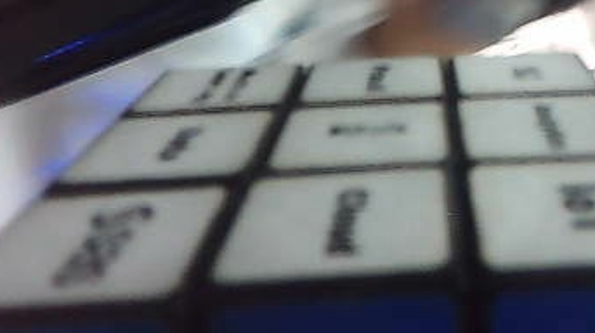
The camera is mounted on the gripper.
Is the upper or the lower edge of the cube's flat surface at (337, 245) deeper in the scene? the upper edge
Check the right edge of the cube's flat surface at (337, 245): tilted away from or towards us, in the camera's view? towards us
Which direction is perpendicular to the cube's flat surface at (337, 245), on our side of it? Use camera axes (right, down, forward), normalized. x=-0.09, y=-0.90, z=-0.43
